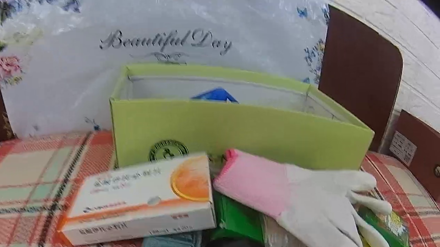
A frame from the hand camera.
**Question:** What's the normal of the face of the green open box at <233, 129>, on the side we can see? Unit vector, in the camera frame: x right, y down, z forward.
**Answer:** x=0.22, y=0.42, z=-0.88

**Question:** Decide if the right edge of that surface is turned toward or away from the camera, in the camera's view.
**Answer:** away

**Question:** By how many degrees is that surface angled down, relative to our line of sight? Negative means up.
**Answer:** 27

